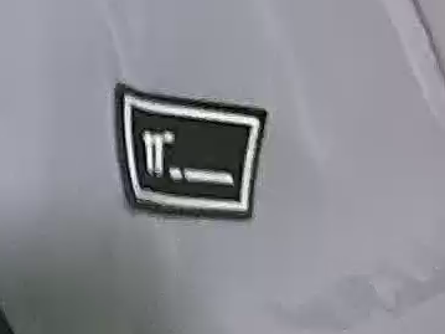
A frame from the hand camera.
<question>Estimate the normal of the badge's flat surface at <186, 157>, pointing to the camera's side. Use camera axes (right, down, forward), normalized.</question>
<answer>x=0.60, y=-0.23, z=-0.77</answer>
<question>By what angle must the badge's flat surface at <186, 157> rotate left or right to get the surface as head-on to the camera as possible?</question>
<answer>turn it left by 35 degrees</answer>
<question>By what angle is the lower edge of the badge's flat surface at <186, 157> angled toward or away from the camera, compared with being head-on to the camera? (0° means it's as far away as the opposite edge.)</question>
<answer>toward the camera by 17 degrees</answer>
